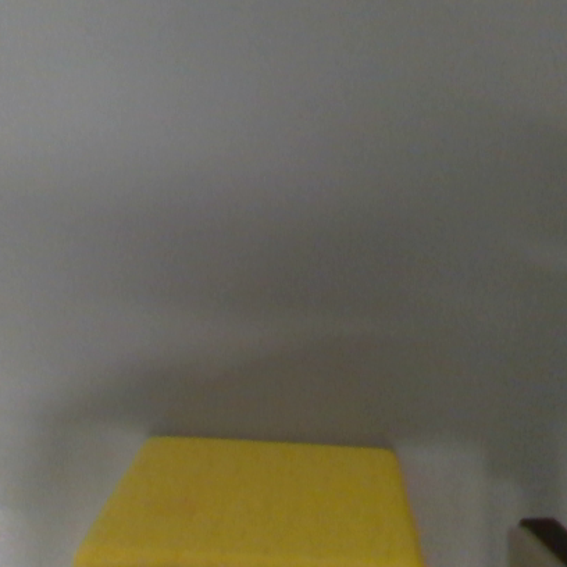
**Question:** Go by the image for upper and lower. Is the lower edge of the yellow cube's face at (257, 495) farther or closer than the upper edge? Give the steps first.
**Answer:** Normal (right, down, forward): [0.02, -0.98, -0.20]
Result: closer

